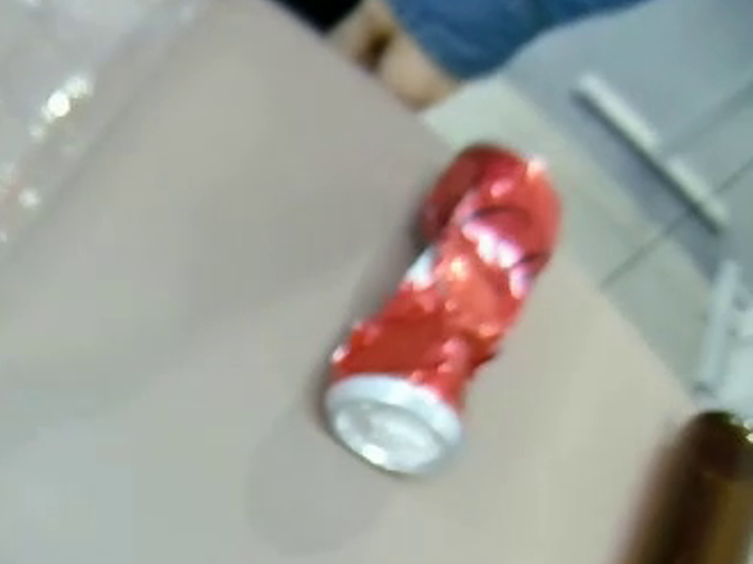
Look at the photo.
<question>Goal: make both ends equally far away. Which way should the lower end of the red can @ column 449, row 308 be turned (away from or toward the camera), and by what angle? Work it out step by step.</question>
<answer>Ends: lower column 361, row 458; upper column 529, row 155
Axis, upper to lower (right, down, forward): x=-0.47, y=0.74, z=-0.49
Result: turn it away from the camera by 32°</answer>
